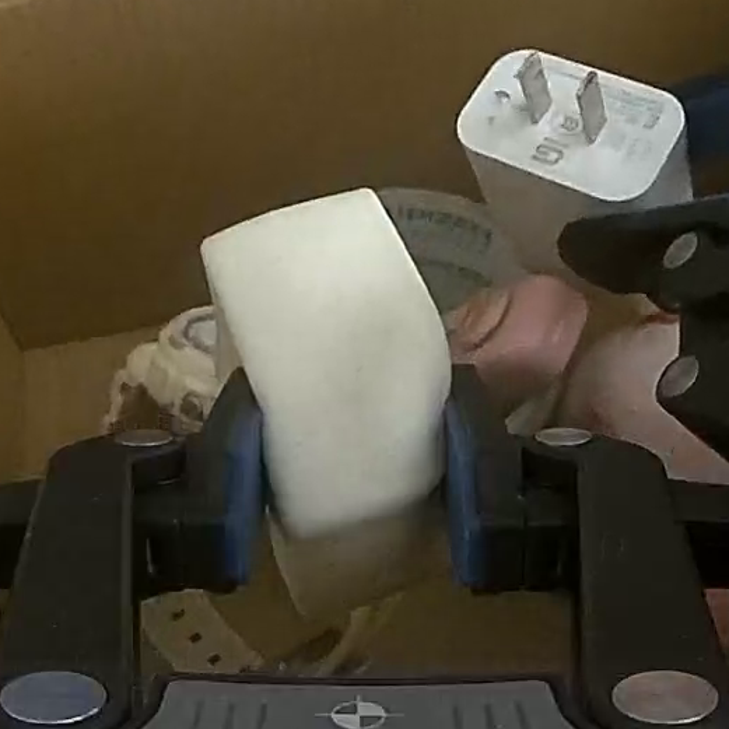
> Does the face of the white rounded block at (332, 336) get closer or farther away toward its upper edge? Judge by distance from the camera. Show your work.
Normal (right, down, forward): [0.04, -0.53, -0.85]
Result: farther away
